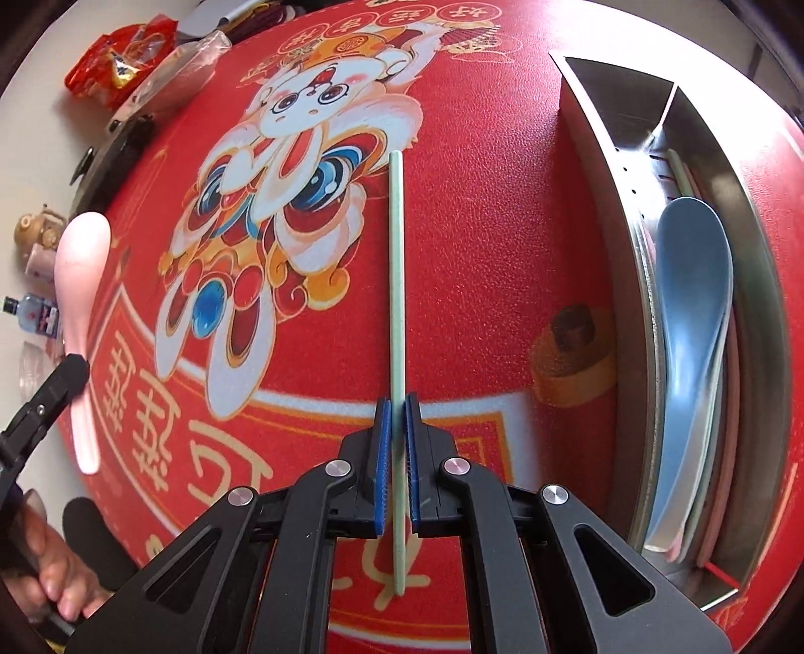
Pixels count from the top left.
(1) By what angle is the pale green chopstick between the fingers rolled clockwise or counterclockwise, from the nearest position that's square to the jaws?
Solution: 1° counterclockwise.
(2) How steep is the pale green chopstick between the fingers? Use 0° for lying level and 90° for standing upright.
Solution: 0°.
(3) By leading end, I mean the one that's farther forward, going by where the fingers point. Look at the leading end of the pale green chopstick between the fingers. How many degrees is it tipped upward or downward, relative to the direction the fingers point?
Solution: 63° upward.
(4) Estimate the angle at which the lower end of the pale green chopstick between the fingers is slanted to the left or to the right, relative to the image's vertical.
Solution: 1° to the right.
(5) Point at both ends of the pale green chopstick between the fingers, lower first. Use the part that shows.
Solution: <400, 594> and <395, 150>
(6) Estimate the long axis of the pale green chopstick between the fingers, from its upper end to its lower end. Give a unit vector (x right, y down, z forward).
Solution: [0.01, 0.97, -0.23]
